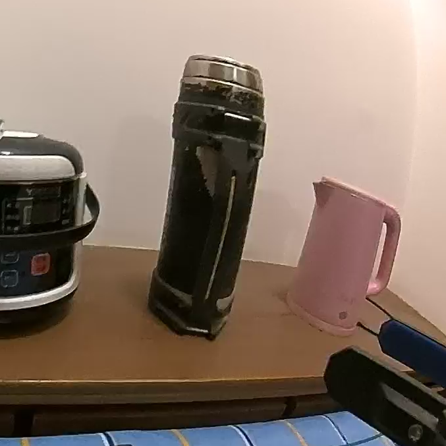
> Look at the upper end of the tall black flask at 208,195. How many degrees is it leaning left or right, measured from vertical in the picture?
8° right
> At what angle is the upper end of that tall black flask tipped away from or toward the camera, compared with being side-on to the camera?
7° toward the camera
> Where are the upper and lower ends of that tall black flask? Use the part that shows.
219,56 and 181,334
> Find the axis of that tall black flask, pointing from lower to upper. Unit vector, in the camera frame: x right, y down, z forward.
(0.21, -0.96, -0.16)
